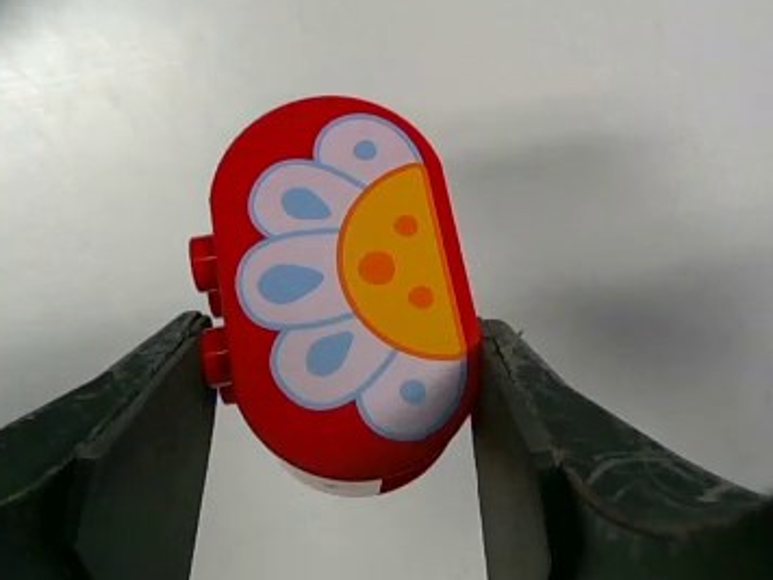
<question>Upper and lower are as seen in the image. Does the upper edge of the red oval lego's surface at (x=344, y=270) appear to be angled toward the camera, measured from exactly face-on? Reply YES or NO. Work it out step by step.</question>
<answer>Normal (right, down, forward): x=0.01, y=-0.27, z=-0.96
Result: NO</answer>
